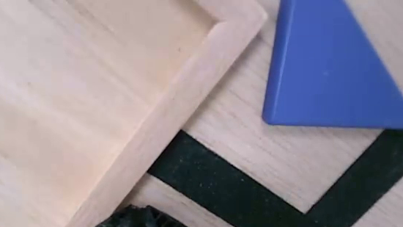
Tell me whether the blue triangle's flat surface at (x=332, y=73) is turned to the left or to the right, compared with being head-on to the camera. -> right
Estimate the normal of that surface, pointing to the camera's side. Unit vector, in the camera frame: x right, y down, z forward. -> x=0.09, y=0.21, z=-0.97
